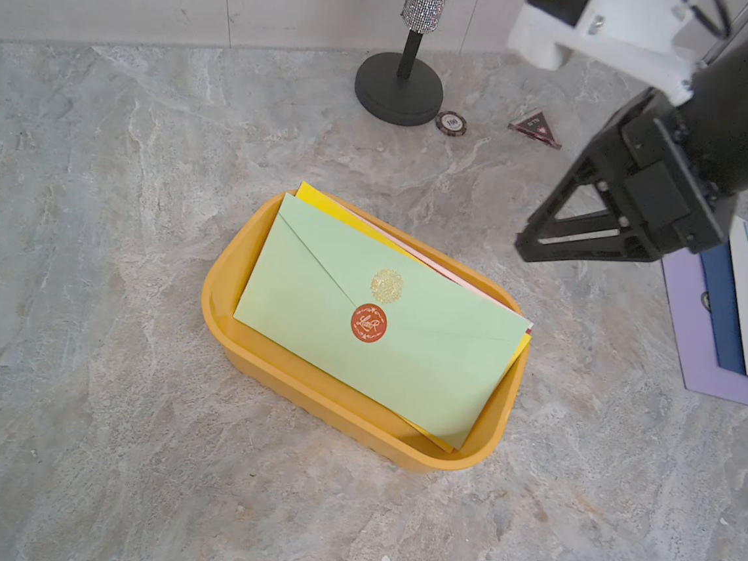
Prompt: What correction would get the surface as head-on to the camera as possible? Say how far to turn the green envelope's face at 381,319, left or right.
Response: Turn it right by 7°.

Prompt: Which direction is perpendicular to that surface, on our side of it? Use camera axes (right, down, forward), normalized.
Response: (-0.14, 0.05, -0.99)

